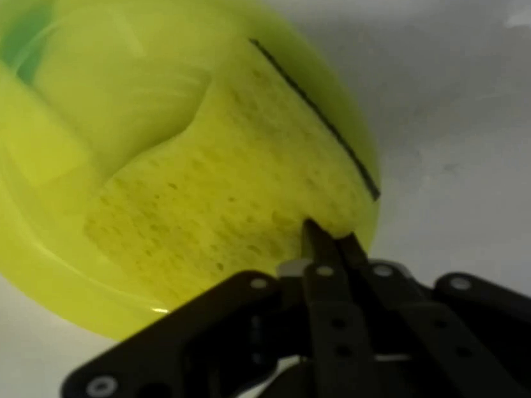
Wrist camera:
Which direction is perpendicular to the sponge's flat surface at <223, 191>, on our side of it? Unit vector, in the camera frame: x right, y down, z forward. x=-0.21, y=0.40, z=-0.89
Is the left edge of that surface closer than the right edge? No.
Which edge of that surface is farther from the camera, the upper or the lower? Lower.
